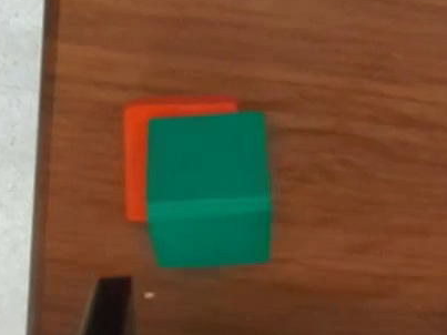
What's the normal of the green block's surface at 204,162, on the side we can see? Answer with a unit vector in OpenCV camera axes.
(-0.07, -0.51, -0.86)
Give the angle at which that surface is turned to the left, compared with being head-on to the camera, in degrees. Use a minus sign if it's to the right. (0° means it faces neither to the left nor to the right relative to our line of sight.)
6
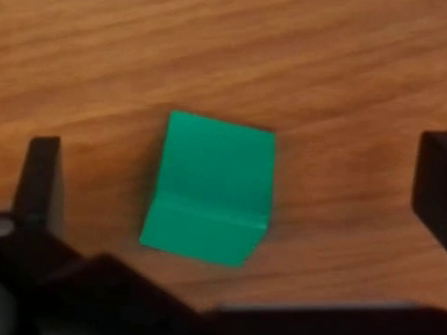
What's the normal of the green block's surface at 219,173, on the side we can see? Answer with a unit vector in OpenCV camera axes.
(0.17, -0.56, -0.81)
